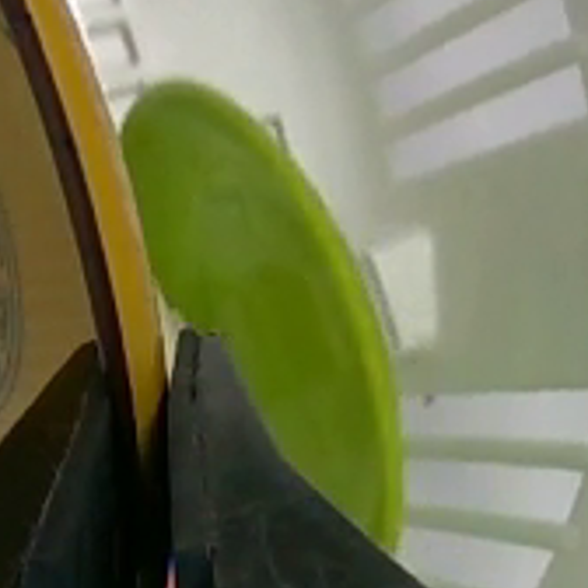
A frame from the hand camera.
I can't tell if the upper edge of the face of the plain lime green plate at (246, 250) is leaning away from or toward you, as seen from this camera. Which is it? toward
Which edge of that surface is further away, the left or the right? left
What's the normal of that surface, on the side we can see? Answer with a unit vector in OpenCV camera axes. (-0.82, 0.16, -0.56)
